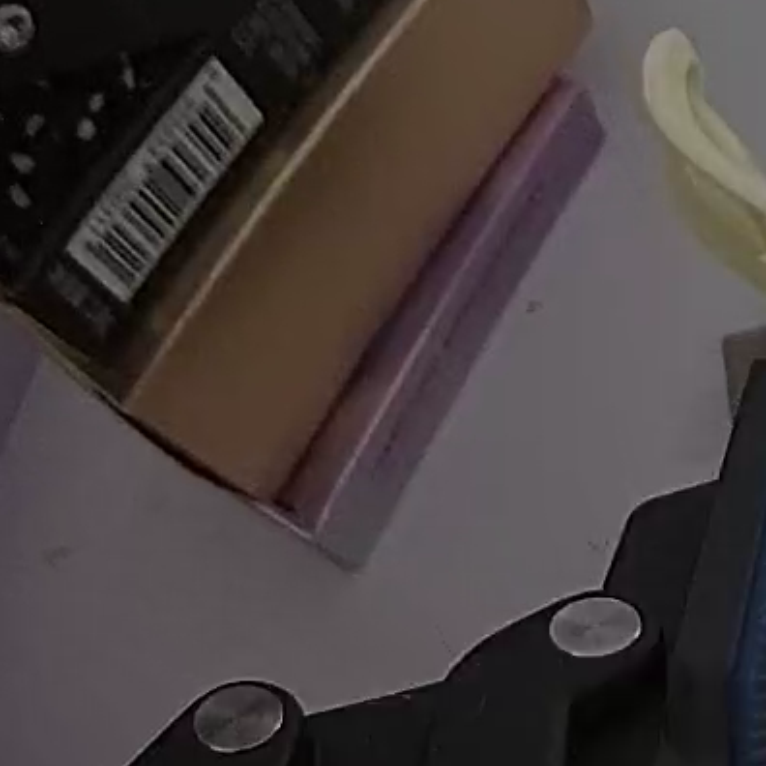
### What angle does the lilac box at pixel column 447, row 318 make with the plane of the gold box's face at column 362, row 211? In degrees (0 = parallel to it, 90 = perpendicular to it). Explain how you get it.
Ends: lower column 313, row 547; upper column 590, row 92
Axis, upper to lower (right, down, forward): [-0.53, 0.84, -0.12]
Other normal: [0.69, 0.37, -0.62]
Result: 2 degrees

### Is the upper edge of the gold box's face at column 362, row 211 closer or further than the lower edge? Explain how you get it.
Normal (right, down, forward): [0.69, 0.37, -0.62]
Result: closer

